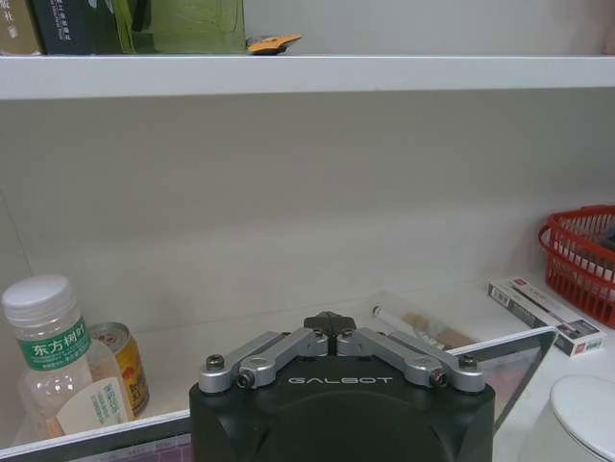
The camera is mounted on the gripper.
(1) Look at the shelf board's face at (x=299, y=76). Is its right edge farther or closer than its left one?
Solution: farther
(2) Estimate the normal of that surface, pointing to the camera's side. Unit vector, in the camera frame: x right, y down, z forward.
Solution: [0.25, 0.46, -0.85]
